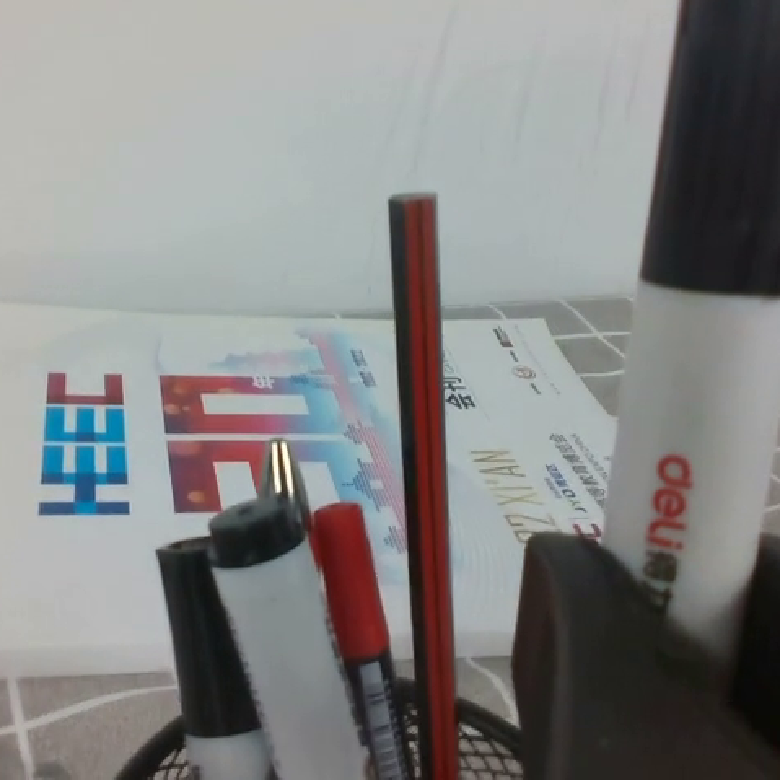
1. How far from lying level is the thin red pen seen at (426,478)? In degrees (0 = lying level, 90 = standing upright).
70°
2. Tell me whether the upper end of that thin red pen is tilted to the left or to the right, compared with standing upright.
to the left
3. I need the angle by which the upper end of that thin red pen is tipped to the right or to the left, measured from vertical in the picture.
3° to the left
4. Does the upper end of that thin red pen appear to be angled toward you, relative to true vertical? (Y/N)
N
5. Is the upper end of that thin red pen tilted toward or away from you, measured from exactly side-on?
toward me
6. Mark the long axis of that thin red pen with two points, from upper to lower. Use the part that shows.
(412,194) and (442,779)
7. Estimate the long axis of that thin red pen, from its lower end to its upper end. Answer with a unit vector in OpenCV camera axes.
(-0.06, -0.95, -0.29)
